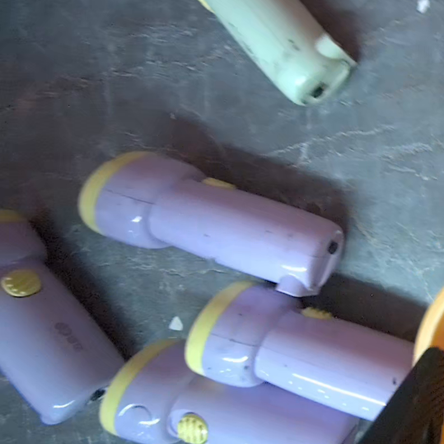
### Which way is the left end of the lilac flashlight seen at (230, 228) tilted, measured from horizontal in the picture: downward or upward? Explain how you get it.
Ends: left (90, 176); right (335, 268)
Result: up

